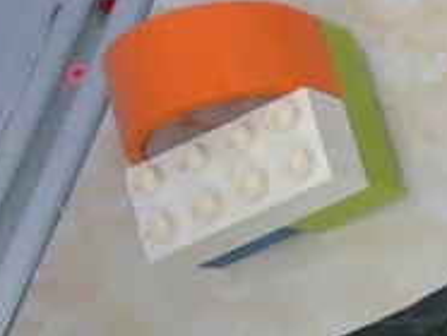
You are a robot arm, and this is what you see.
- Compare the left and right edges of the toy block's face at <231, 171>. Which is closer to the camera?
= The right edge.
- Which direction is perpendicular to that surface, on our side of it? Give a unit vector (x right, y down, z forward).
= (-0.60, -0.10, -0.79)
